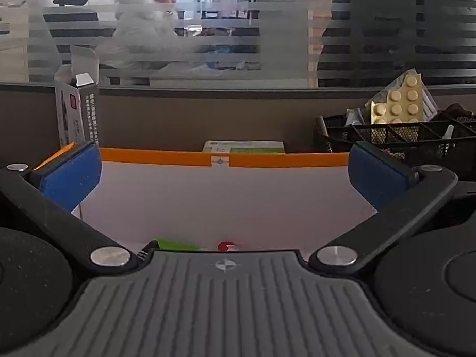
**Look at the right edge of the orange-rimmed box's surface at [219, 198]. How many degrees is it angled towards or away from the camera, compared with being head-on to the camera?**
7 degrees towards the camera

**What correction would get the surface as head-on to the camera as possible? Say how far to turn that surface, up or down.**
Turn it 27 degrees up

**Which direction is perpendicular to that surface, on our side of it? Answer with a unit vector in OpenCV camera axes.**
[-0.06, 0.41, -0.91]

